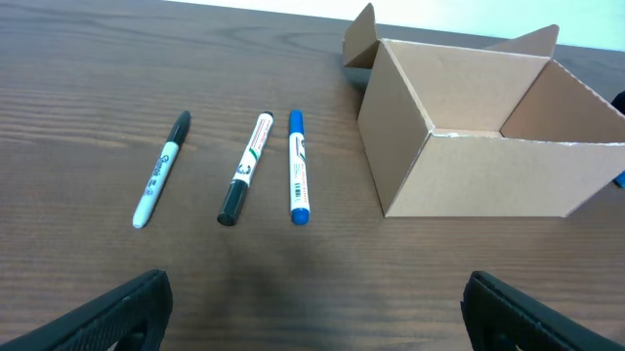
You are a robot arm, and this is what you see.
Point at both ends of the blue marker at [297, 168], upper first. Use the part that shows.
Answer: [294, 110] and [300, 224]
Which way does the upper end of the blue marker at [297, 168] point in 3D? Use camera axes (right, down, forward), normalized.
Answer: [-0.07, -0.74, 0.67]
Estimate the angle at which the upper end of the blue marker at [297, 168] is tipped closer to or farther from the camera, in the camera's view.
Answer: Farther by 45°.
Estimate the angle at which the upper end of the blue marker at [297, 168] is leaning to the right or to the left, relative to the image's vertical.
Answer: Left by 3°.
